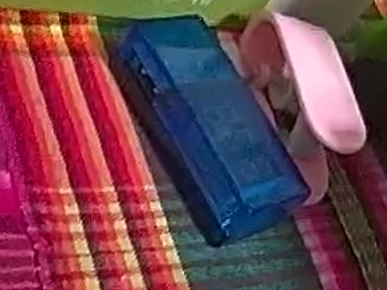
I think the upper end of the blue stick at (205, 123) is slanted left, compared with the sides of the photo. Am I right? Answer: Yes
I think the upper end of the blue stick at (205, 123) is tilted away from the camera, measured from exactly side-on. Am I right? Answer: Yes
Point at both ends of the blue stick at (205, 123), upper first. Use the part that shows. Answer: (139, 16) and (268, 231)
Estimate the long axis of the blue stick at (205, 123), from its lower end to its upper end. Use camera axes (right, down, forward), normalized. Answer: x=-0.48, y=-0.82, z=0.30
